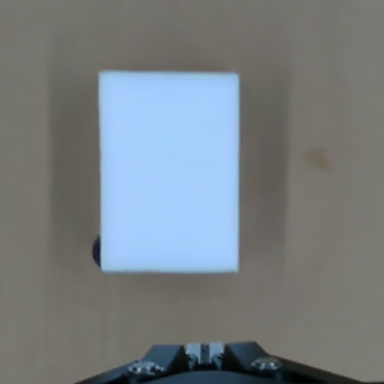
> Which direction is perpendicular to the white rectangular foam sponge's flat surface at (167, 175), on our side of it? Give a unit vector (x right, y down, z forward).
[0.08, 0.12, -0.99]
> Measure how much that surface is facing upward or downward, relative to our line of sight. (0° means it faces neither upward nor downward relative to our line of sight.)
Down by 6°.
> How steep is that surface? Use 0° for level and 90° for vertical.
3°.
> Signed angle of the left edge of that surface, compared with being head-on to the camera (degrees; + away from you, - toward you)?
-3
